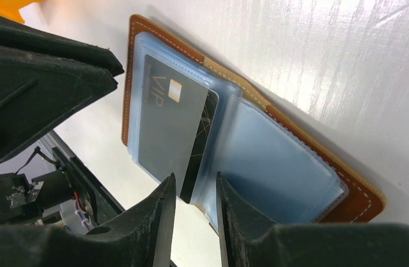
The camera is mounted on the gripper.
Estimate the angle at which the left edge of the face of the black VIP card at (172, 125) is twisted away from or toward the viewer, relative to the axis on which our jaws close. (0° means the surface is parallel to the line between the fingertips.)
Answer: Away by 41°.
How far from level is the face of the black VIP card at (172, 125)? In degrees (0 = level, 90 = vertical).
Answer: 5°.
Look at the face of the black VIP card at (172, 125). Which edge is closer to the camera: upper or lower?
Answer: Upper.
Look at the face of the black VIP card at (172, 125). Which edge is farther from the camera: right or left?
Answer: Left.
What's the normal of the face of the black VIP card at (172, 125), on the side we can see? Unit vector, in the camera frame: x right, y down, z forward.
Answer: (-0.66, 0.30, -0.69)
